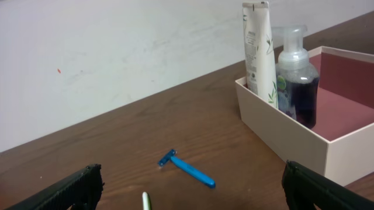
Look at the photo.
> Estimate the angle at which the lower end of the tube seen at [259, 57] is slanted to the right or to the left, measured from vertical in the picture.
7 degrees right
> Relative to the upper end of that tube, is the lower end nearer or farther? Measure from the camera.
farther
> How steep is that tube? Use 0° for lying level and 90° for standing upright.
81 degrees
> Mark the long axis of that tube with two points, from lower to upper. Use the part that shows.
[265, 109] and [252, 0]
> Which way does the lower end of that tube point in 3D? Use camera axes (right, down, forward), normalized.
x=0.25, y=0.90, z=0.35
